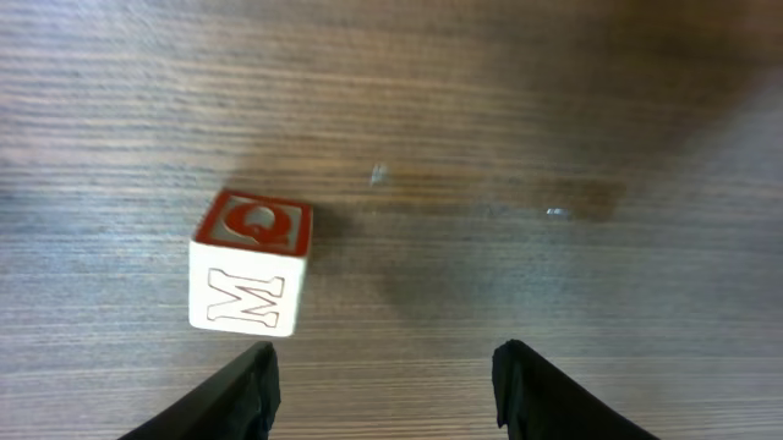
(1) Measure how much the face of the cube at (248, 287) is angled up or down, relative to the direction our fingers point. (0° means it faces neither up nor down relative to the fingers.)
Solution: down by 2°
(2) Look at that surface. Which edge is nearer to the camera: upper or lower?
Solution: upper
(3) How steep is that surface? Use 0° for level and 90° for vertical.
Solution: 4°
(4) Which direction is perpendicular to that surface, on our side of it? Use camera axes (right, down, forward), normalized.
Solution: [0.08, 0.47, -0.88]
